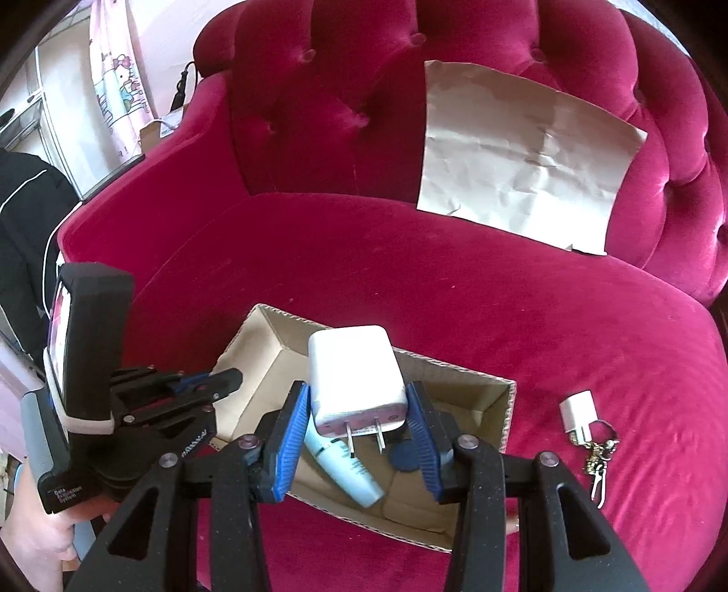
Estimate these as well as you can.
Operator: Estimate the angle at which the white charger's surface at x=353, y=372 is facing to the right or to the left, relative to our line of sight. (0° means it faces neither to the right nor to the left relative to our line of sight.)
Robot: 4 deg left.
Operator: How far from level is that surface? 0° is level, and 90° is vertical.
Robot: 10 deg.
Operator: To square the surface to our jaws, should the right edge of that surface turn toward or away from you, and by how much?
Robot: Turn it 3 deg away from me.
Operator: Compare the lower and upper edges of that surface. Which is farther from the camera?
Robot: Upper.
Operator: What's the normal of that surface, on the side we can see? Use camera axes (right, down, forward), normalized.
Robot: (-0.03, -0.75, -0.66)
